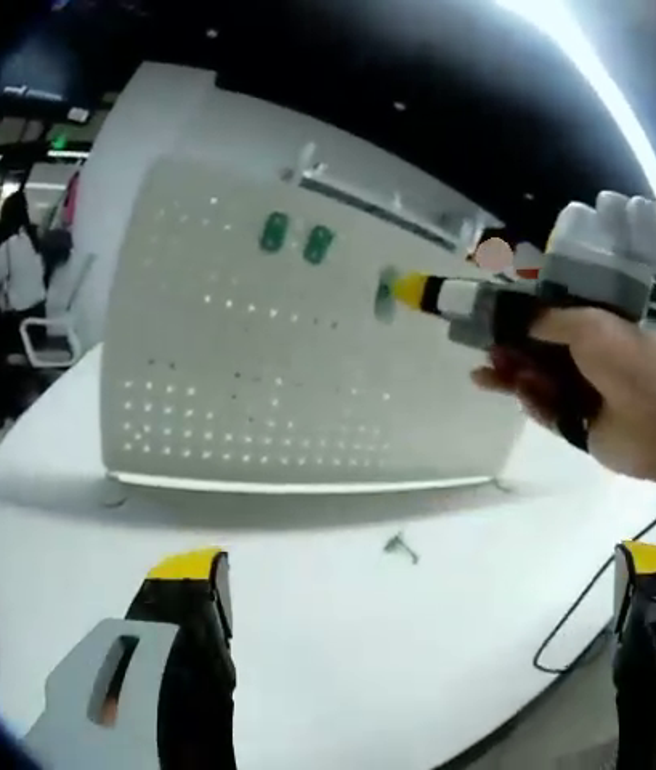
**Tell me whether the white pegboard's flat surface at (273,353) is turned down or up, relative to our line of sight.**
down

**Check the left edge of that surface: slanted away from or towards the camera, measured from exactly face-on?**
towards the camera

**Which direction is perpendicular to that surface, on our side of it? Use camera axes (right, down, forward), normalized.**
x=0.34, y=0.31, z=-0.89

